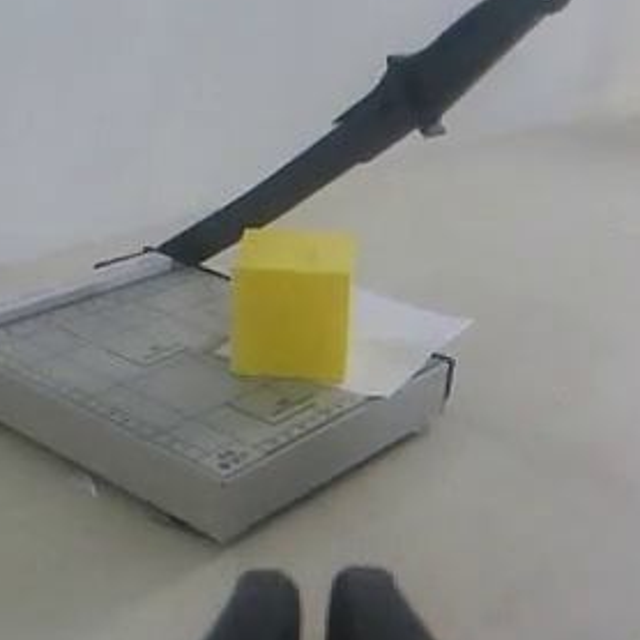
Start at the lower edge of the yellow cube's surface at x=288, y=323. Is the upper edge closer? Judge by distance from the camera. Yes
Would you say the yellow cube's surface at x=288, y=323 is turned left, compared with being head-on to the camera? Yes
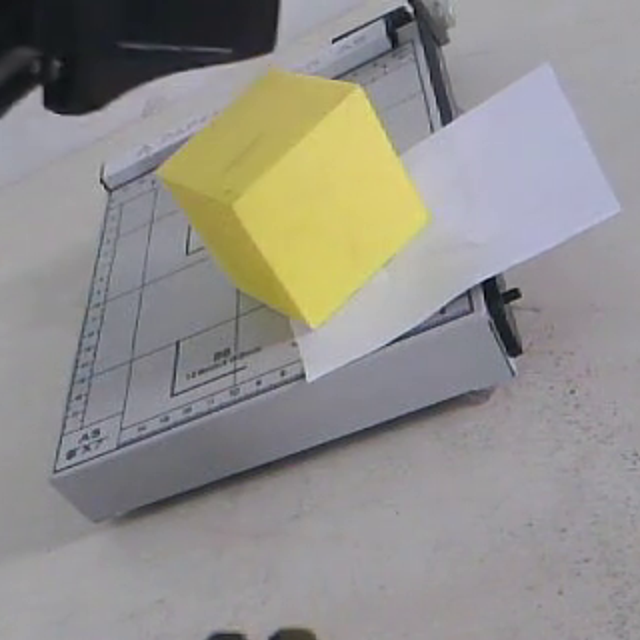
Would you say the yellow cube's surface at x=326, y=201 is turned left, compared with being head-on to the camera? No
